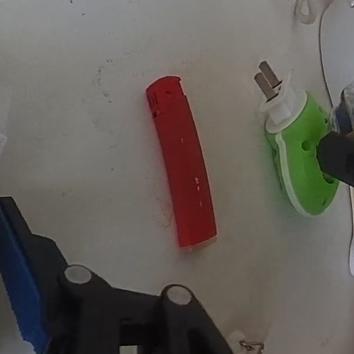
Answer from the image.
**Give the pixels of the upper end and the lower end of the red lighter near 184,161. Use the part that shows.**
161,77 and 196,247

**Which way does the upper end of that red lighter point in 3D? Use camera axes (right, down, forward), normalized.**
x=-0.23, y=-0.97, z=0.05

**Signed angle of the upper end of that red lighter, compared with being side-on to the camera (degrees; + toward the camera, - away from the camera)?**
-5

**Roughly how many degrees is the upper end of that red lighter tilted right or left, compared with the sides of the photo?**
12° left

